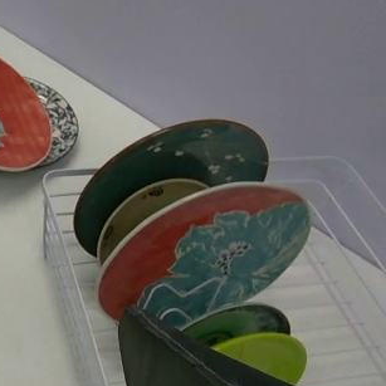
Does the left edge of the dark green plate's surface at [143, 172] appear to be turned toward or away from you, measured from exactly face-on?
Toward.
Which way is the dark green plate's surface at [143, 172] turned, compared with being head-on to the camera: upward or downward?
Down.
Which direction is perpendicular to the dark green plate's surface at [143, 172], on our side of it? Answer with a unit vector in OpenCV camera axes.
x=0.49, y=0.69, z=-0.53
